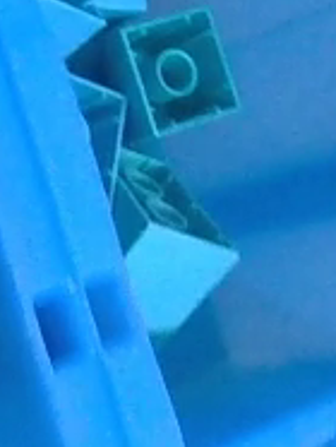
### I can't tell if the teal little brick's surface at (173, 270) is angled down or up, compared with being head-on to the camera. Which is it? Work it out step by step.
Normal (right, down, forward): (0.39, 0.57, -0.73)
Result: Down

